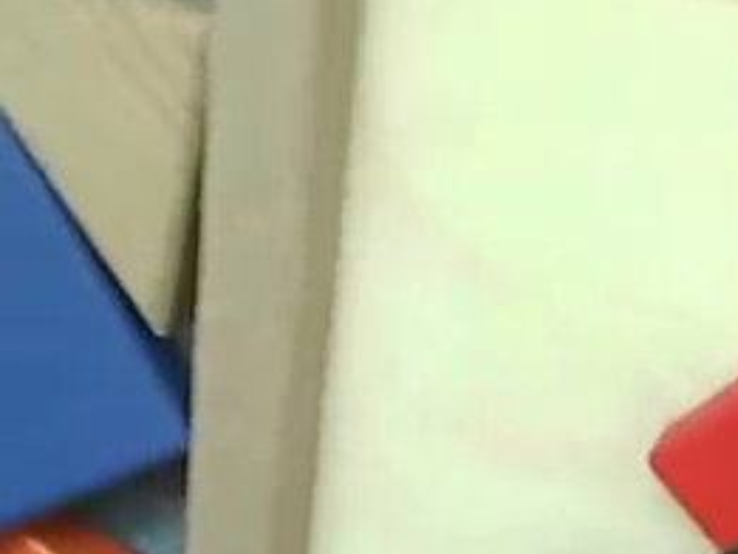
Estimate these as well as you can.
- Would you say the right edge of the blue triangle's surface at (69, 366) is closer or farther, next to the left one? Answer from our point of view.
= Closer
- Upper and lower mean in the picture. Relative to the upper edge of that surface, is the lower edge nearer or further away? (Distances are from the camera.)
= Further away
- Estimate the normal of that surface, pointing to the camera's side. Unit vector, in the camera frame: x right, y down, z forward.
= x=-0.23, y=0.18, z=-0.96
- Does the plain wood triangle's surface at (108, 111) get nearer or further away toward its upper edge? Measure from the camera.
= Nearer
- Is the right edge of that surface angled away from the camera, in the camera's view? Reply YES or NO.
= NO
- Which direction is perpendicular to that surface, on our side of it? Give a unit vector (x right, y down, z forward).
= x=-0.41, y=0.31, z=-0.86
